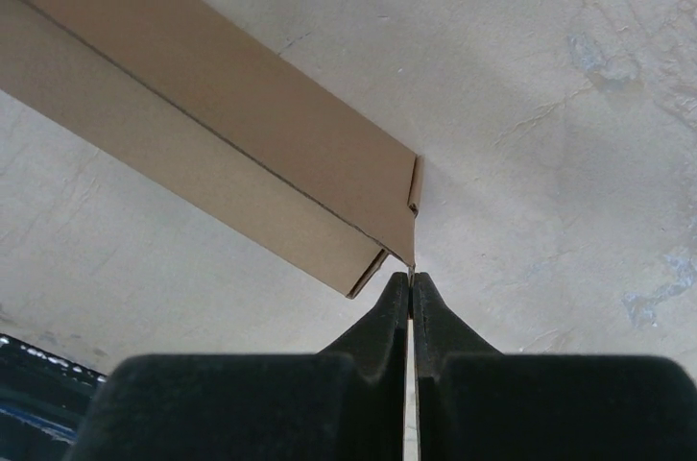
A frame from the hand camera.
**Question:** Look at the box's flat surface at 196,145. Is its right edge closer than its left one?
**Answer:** Yes

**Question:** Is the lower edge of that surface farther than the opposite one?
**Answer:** Yes

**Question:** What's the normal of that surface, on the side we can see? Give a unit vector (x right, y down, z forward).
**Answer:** [-0.23, 0.47, -0.85]

